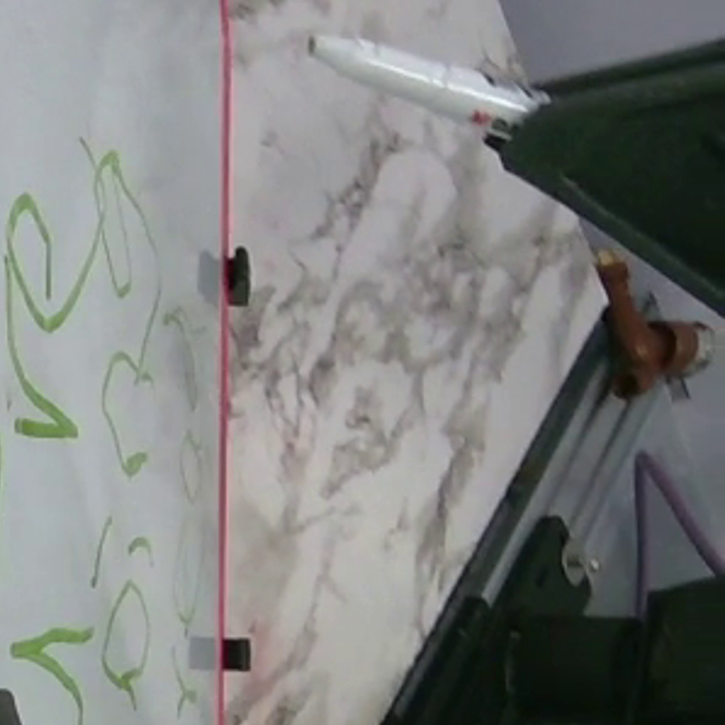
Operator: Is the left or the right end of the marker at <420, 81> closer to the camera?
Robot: Left
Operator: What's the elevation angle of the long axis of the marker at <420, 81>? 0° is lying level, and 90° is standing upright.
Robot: 34 degrees
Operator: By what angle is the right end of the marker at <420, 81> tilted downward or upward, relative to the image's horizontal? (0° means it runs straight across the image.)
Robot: Down by 19 degrees
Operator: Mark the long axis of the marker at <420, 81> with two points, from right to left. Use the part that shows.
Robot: <536, 121> and <309, 42>
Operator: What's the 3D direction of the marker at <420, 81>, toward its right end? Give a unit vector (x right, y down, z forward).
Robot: (0.89, 0.37, 0.26)
